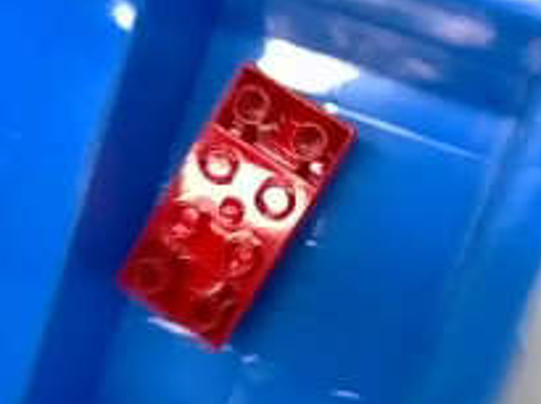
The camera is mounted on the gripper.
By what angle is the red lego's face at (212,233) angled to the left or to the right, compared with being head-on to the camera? 11 deg to the left
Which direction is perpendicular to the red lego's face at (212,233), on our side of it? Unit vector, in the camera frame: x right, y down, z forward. (-0.14, -0.03, -0.99)
